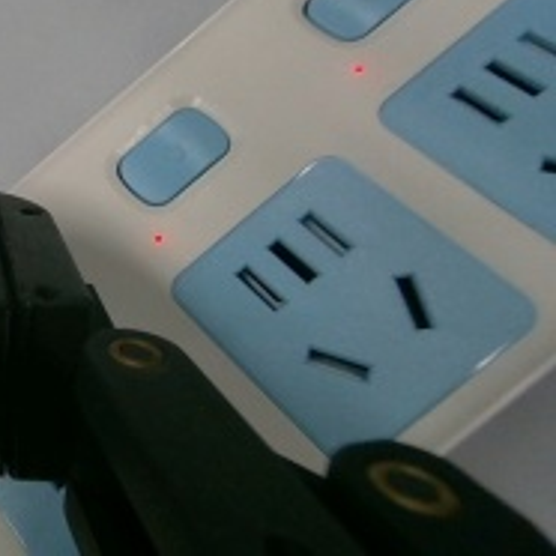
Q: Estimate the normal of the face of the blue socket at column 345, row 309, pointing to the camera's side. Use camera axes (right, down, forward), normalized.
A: [0.11, -0.24, -0.97]
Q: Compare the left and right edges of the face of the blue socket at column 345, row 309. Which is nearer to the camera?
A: left
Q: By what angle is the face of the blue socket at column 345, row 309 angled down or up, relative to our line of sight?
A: up by 12°
